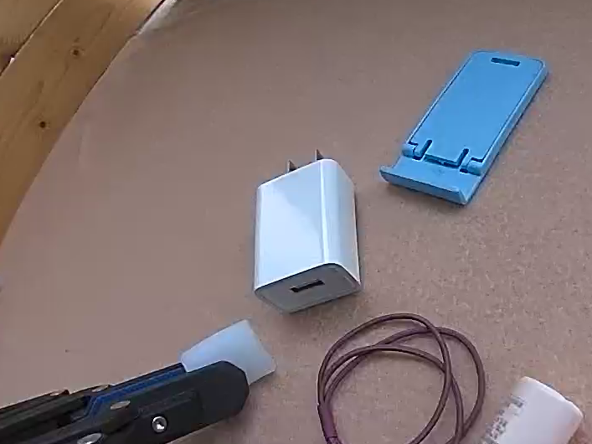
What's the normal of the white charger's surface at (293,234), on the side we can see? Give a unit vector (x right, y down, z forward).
(-0.52, -0.51, -0.69)
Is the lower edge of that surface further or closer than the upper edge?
Closer
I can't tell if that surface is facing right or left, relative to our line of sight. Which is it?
Left
